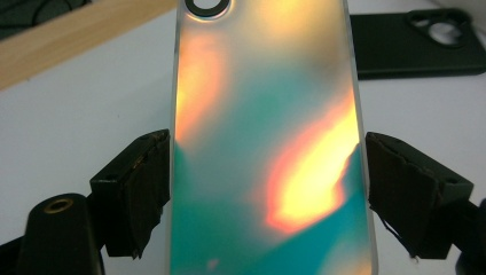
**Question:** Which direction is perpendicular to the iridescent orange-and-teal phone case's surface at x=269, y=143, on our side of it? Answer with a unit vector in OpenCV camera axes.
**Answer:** [-0.05, -0.18, -0.98]

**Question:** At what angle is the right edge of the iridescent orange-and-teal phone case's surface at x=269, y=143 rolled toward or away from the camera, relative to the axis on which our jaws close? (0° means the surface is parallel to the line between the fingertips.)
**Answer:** 3 degrees toward

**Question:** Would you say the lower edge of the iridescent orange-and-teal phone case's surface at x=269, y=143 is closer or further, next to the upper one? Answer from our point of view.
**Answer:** Closer

